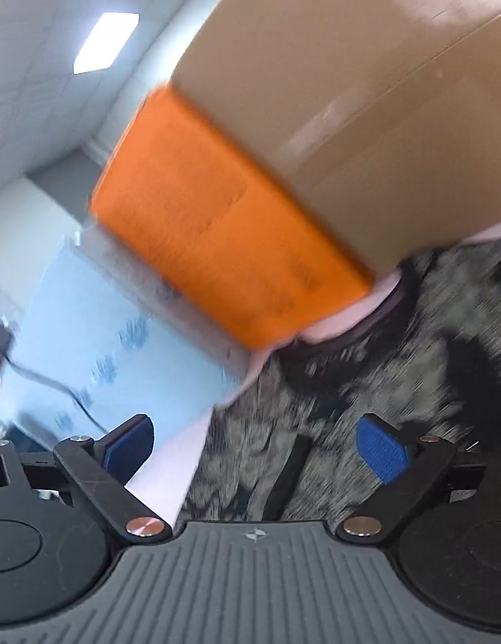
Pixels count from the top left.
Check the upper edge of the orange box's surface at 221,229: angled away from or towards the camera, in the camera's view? Towards
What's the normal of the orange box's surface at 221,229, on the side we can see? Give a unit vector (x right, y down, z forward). [-0.36, 0.68, -0.64]
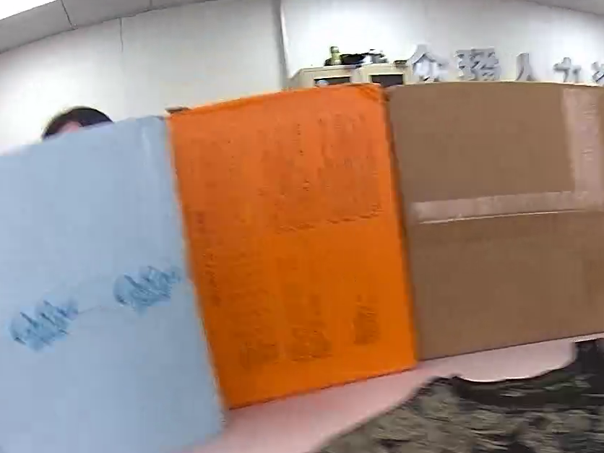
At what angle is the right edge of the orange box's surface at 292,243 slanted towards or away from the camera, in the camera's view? Away by 4 degrees
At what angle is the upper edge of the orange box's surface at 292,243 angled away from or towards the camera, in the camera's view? Towards by 1 degree
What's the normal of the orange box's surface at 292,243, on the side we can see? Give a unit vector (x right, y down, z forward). [0.09, -0.01, -1.00]
